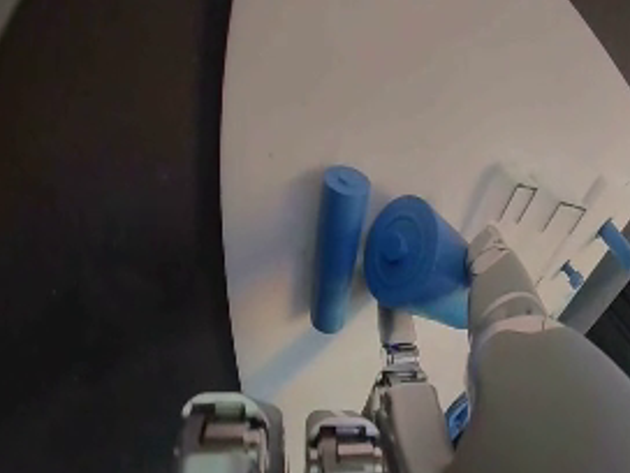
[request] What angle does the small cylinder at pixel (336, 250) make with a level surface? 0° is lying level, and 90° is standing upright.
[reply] 0°.
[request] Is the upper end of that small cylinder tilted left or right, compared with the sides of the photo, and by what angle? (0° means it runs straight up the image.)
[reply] 7° right.
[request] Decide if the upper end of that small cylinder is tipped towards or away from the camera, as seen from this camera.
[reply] Towards.
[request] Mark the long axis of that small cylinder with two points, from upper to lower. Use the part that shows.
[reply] (348, 167) and (328, 333)
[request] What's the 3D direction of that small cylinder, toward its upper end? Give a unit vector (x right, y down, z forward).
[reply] [0.07, -0.81, -0.58]
